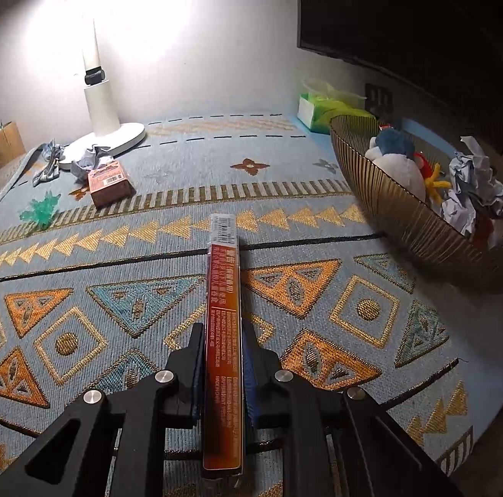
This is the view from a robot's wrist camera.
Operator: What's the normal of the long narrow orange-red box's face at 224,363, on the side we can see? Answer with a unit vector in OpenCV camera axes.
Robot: x=0.18, y=-0.66, z=-0.72
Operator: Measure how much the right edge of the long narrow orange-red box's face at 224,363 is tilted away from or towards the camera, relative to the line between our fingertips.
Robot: Away by 4°
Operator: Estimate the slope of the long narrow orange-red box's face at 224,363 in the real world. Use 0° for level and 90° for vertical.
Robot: 7°
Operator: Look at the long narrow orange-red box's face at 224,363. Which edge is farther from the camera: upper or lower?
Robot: Upper
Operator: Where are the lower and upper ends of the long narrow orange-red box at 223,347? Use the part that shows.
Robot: 222,478 and 223,214
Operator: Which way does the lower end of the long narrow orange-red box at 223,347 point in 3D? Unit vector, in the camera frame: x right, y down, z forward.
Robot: x=0.08, y=0.74, z=-0.66
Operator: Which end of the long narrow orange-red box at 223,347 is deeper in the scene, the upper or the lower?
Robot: Upper
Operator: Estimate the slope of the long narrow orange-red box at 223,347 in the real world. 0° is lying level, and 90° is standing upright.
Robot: 1°
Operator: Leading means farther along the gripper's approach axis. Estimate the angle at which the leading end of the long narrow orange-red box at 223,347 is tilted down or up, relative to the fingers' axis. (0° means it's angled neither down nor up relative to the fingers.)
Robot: Up by 39°
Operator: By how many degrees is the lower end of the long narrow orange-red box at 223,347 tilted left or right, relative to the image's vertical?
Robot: 0°
